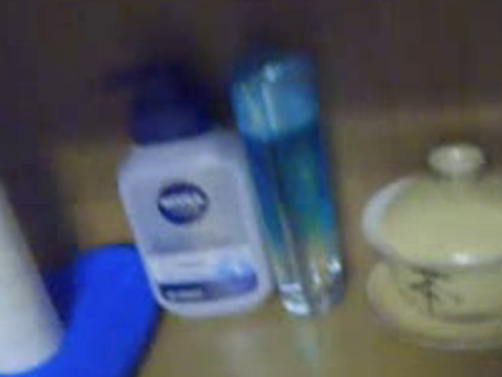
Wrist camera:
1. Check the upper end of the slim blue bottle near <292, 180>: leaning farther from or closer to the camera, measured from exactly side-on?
closer
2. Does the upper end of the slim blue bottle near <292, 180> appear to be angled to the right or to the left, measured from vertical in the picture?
left
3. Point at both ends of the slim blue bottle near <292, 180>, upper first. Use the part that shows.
<268, 47> and <316, 313>
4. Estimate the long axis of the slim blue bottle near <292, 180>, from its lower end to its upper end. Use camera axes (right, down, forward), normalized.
[-0.16, -0.84, -0.52]
